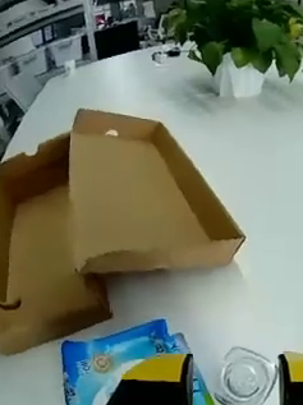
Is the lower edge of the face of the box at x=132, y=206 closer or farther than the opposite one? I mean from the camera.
closer
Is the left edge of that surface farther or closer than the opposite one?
closer
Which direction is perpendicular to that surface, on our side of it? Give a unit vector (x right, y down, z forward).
x=0.31, y=-0.79, z=-0.53
